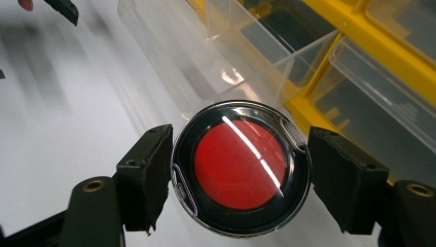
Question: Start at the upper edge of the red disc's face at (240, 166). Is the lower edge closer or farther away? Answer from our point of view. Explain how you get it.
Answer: Normal (right, down, forward): (-0.05, -0.35, -0.94)
Result: Closer.

